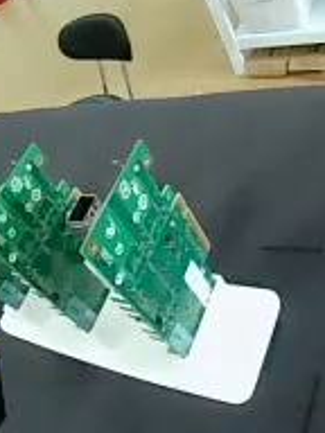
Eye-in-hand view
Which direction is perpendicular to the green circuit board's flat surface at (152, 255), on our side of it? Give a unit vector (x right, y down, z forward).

x=0.84, y=0.08, z=-0.54

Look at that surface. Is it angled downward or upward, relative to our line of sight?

down

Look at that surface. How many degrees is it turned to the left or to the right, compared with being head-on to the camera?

right by 56 degrees

